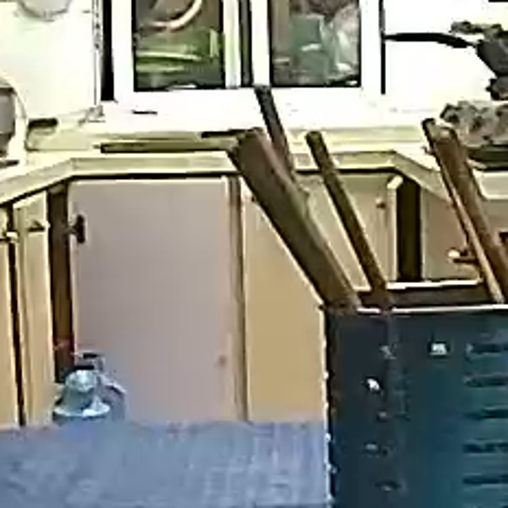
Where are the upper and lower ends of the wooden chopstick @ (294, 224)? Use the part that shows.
(241, 135) and (347, 313)

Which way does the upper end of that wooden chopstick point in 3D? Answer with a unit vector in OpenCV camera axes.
x=-0.49, y=-0.79, z=-0.36

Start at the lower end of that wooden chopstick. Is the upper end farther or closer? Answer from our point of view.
Closer

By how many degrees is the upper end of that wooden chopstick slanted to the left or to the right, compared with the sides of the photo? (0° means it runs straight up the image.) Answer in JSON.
{"direction": "left", "degrees": 31}

